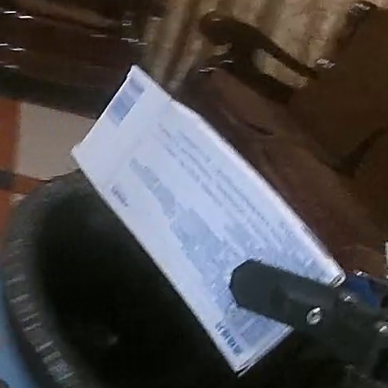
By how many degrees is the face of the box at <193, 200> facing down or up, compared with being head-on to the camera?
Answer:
Up by 13 degrees
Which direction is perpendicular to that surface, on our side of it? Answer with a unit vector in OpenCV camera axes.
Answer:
[-0.27, -0.23, -0.93]
